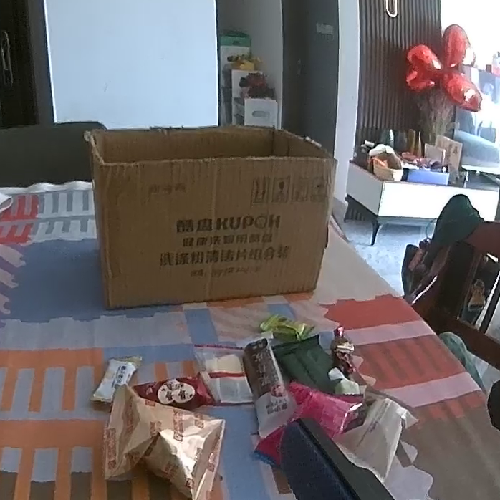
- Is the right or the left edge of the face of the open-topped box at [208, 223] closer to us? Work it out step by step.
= Normal (right, down, forward): (0.33, 0.47, -0.82)
Result: Left
